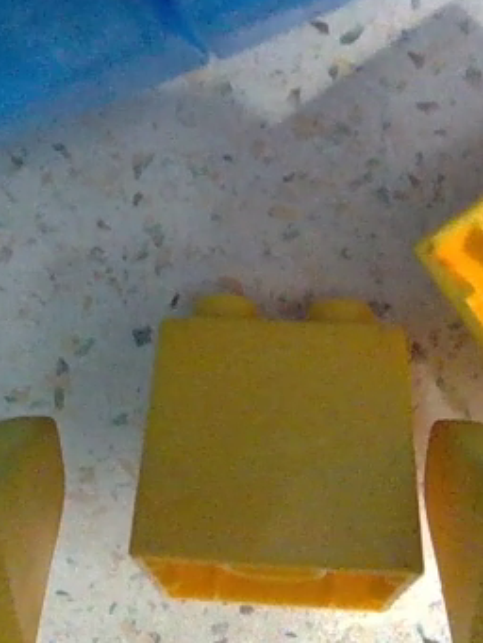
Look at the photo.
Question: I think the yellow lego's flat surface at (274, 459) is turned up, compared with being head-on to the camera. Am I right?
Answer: Yes

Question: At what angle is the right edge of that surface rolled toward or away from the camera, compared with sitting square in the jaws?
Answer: 3° toward

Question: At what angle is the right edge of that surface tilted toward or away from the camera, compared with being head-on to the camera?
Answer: 1° toward

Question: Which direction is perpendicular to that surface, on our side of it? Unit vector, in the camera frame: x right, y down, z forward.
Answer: x=-0.06, y=-0.44, z=-0.90

